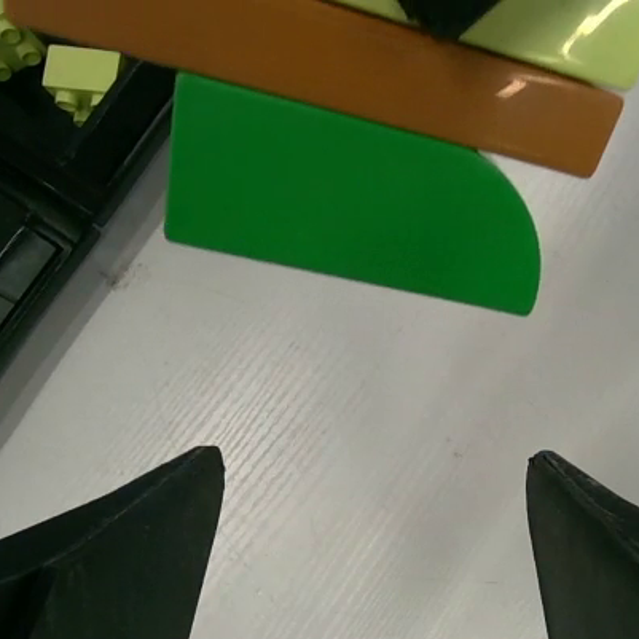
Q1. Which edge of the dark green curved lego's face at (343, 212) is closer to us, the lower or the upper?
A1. The upper edge.

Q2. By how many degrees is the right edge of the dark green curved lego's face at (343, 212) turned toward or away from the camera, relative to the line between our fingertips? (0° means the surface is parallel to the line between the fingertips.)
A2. Away from the camera by 5 deg.

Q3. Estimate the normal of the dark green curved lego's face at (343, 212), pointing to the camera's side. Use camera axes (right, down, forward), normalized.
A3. x=-0.02, y=0.44, z=-0.90

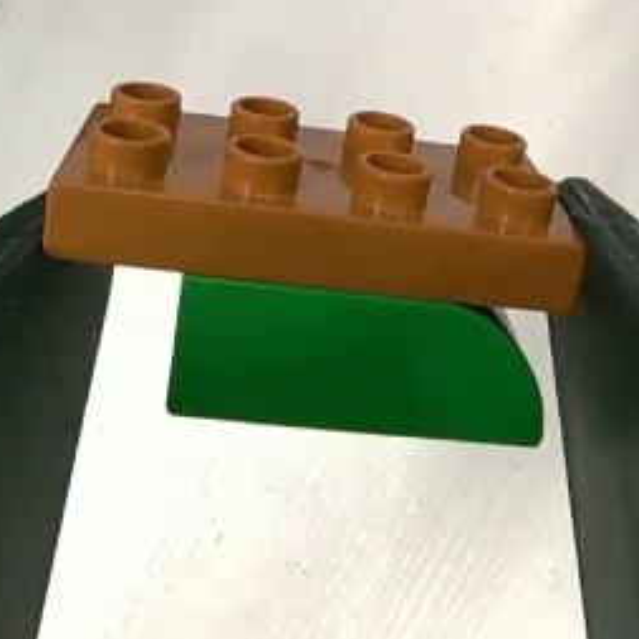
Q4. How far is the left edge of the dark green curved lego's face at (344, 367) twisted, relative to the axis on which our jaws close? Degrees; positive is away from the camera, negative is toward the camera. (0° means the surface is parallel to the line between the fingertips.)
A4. -5

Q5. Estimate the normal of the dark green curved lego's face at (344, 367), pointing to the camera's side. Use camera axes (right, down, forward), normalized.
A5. x=0.05, y=0.42, z=-0.91

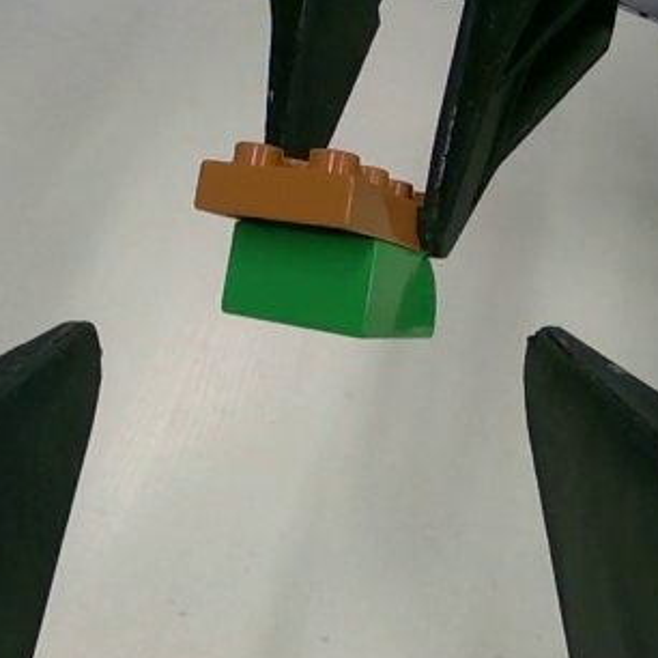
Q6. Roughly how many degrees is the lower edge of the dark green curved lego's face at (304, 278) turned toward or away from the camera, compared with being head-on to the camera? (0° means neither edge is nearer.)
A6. Away from the camera by 2 deg.

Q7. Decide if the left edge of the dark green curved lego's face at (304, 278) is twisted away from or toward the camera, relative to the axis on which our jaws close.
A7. Away from the camera.

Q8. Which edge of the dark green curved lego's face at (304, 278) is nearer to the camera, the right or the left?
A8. The right edge.

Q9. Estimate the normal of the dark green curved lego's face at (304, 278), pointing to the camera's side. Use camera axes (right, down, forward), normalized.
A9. x=-0.36, y=0.08, z=-0.93

